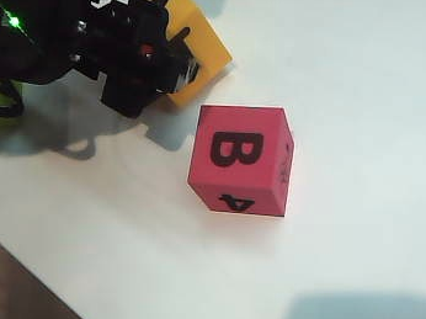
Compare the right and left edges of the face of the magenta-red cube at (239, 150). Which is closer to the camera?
the right edge

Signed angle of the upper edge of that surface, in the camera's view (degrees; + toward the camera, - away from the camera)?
-25

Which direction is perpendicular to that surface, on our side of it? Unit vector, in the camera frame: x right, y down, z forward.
x=-0.25, y=-0.40, z=-0.88

